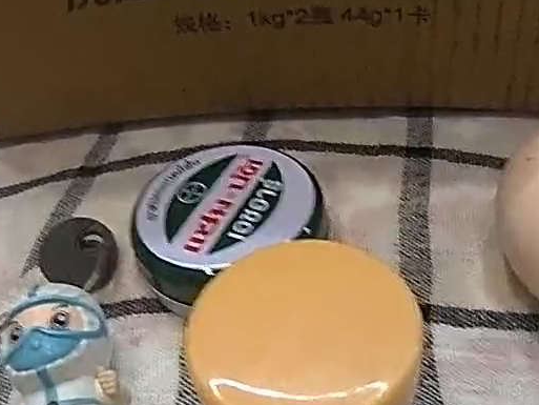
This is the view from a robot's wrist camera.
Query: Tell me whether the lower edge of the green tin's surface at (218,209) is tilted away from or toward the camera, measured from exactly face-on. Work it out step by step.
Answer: Normal (right, down, forward): (-0.12, -0.72, -0.69)
Result: Toward the camera
